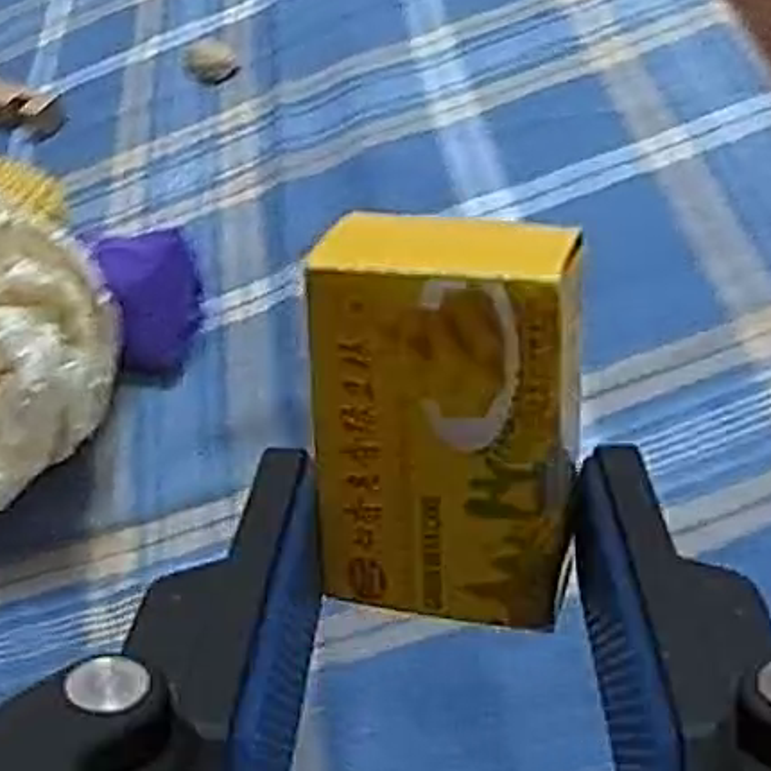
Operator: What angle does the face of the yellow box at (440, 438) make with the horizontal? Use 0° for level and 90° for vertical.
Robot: 58 degrees
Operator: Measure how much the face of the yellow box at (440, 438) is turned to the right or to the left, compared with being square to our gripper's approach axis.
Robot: 12 degrees left
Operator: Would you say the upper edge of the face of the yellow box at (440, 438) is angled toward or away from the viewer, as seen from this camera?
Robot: Toward
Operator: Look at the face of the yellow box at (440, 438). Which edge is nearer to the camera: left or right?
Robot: Right
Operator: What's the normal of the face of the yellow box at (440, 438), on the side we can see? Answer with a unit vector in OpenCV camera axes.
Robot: x=-0.26, y=0.36, z=-0.90
